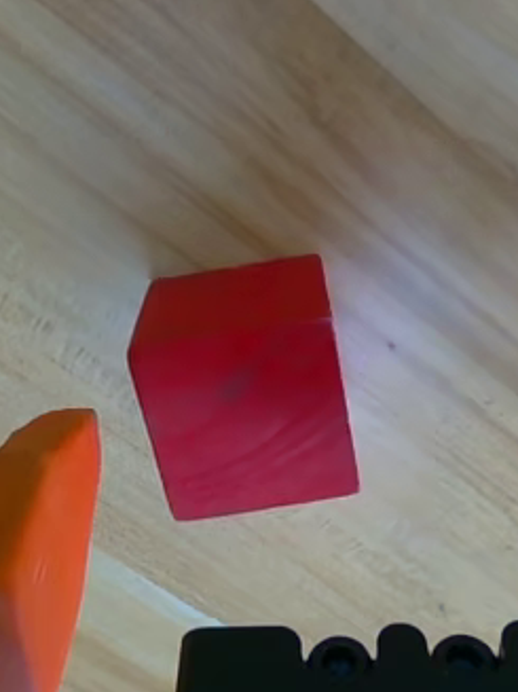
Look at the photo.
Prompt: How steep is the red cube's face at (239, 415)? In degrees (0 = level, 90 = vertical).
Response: 0°.

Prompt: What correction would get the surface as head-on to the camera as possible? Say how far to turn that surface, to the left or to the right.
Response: Turn it 1° to the right.

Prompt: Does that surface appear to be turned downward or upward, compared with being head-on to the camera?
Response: Downward.

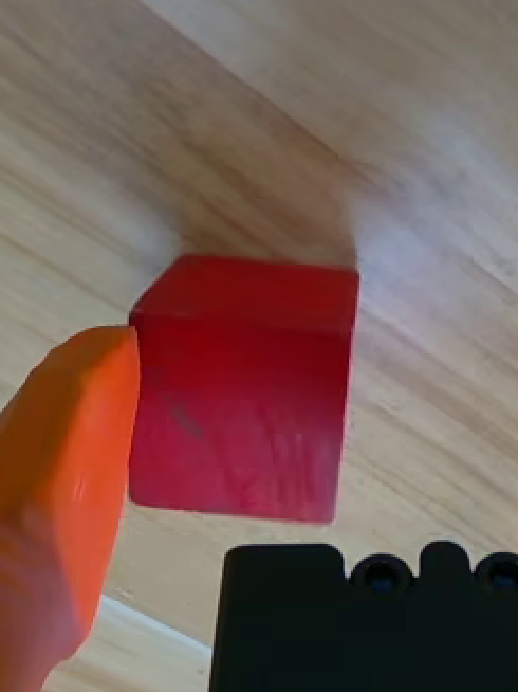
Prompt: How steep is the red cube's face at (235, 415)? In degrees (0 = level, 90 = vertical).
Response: 10°.

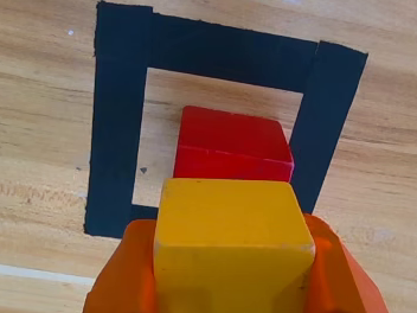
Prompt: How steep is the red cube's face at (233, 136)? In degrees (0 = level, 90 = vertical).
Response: 90°.

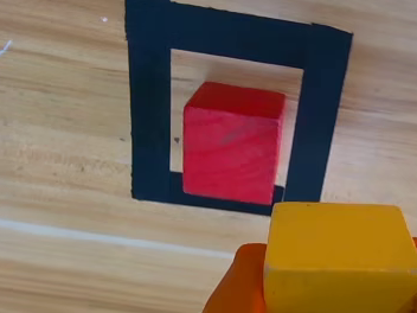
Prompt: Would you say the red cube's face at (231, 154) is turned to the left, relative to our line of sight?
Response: Yes.

